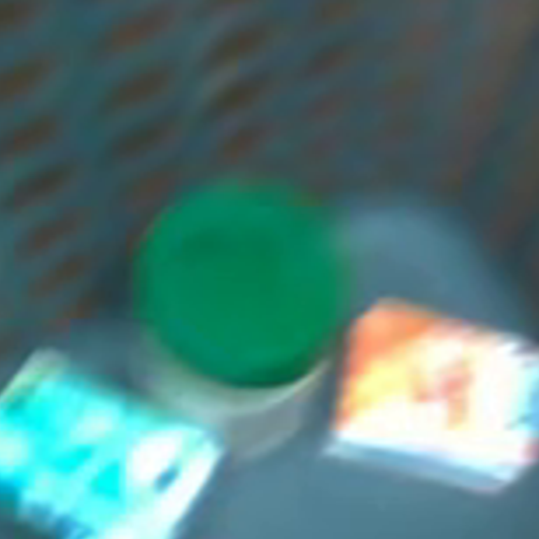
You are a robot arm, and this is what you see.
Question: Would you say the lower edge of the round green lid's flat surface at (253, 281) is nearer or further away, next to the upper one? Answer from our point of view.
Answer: nearer

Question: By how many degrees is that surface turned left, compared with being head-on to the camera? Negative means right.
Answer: -4

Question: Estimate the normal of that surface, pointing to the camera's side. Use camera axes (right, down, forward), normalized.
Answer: x=0.08, y=-0.48, z=-0.87

